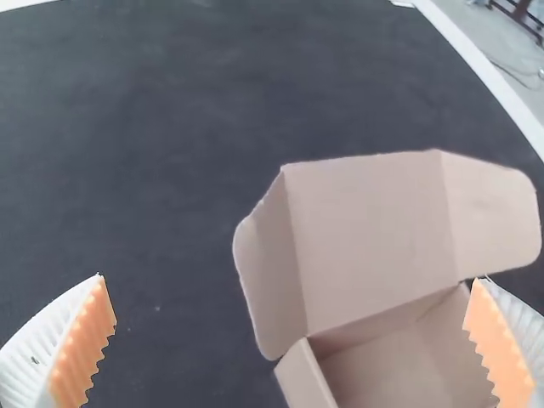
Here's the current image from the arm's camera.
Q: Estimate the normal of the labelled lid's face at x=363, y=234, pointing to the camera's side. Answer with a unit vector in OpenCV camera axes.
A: x=0.41, y=-0.10, z=-0.91
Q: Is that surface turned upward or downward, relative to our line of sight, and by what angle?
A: Up by 3 deg.
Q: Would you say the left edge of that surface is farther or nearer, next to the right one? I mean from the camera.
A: Nearer.
